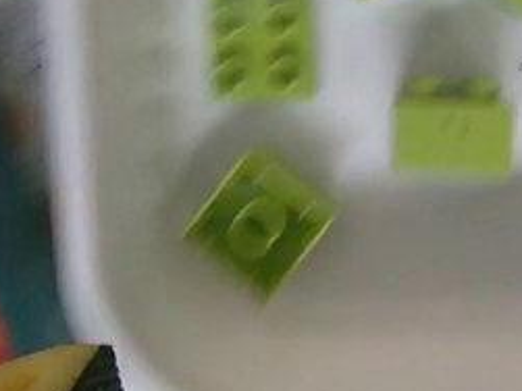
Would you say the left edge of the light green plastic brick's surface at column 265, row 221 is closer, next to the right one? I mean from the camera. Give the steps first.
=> Normal (right, down, forward): x=-0.19, y=0.09, z=-0.98
Result: no
